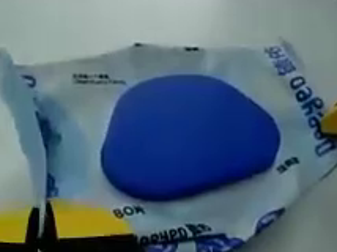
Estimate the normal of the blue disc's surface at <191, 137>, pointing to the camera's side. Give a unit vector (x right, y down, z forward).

x=0.30, y=-0.60, z=-0.74

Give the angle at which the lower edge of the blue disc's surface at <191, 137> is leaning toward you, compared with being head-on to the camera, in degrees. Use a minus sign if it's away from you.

38

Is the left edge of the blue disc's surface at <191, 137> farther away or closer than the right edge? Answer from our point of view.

Closer

